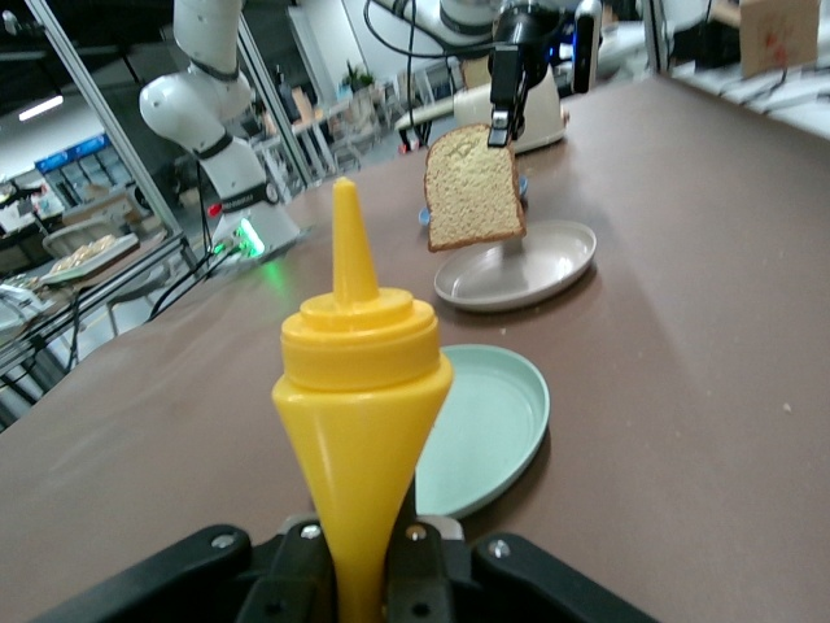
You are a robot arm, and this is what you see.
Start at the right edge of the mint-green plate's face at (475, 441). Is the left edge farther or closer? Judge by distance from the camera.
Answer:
farther
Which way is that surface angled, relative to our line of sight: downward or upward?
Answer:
up
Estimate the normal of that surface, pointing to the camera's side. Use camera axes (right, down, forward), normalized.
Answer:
x=-0.35, y=-0.84, z=-0.42
